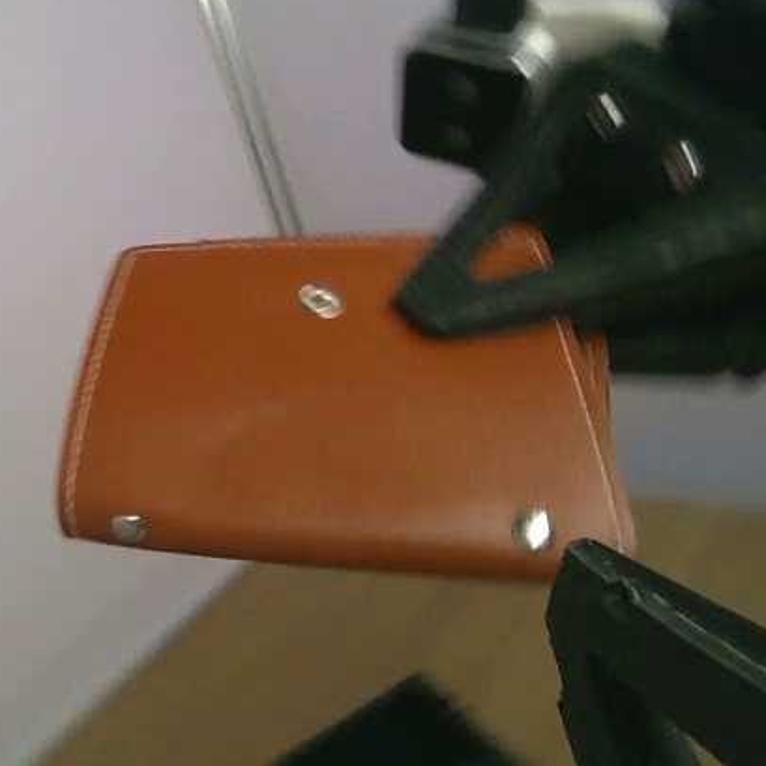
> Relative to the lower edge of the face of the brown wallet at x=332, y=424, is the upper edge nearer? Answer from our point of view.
nope
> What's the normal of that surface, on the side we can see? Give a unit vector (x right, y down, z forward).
(0.02, -0.52, -0.85)
